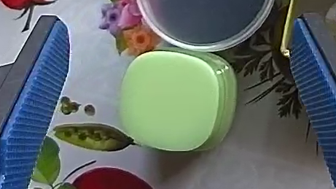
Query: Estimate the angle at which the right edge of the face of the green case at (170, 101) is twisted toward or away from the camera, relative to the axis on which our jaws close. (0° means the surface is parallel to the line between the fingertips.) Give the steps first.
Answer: Normal (right, down, forward): x=-0.27, y=0.03, z=-0.96
Line between the fingertips: x=1.00, y=0.01, z=-0.01
Result: Toward by 15°.
